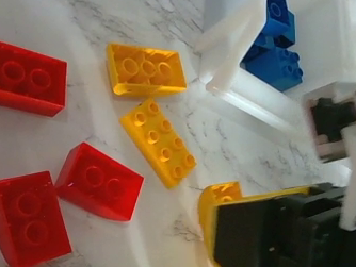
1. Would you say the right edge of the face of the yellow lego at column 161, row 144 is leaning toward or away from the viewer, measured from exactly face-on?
Away
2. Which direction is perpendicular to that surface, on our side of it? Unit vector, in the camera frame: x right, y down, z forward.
x=0.58, y=-0.27, z=-0.77
